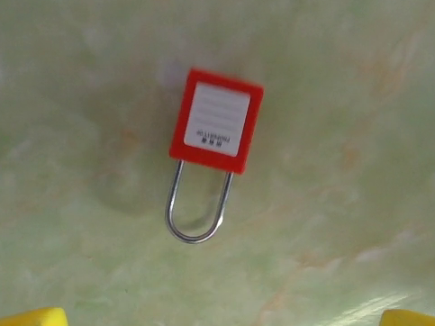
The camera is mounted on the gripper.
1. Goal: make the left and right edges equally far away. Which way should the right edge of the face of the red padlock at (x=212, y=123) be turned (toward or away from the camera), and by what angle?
turn it 2 degrees toward the camera
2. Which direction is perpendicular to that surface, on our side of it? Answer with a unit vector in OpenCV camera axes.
[0.05, -0.02, -1.00]
